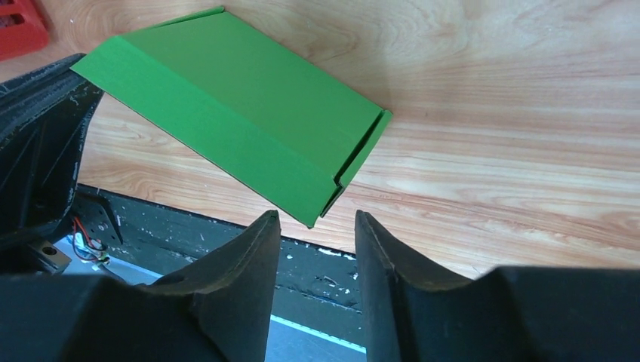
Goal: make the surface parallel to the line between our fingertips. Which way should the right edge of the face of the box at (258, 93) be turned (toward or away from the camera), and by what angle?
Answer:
Turn it 23° toward the camera.
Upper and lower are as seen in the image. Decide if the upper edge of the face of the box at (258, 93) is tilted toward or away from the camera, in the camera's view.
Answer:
Away from the camera.
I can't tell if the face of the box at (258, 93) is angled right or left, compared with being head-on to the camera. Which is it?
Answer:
Right.
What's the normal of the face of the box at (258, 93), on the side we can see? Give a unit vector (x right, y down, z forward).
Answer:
(0.39, -0.62, -0.68)
